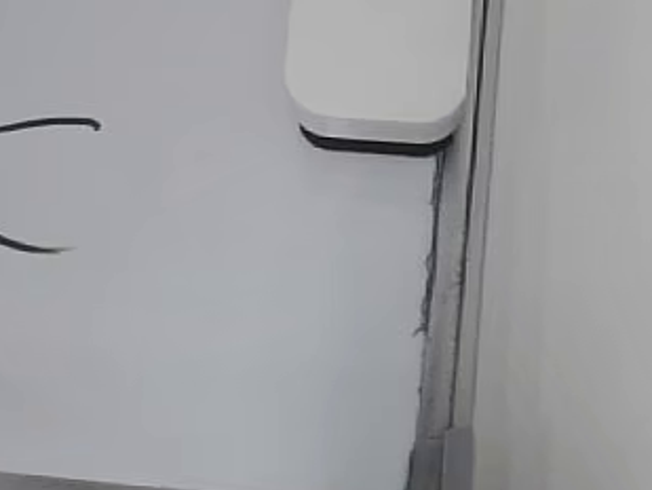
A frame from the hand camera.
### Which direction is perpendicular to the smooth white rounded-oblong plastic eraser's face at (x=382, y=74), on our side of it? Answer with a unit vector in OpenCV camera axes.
x=-0.06, y=-0.53, z=-0.85

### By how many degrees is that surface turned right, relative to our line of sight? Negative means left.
0

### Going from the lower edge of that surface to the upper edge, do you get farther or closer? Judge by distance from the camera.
Farther.

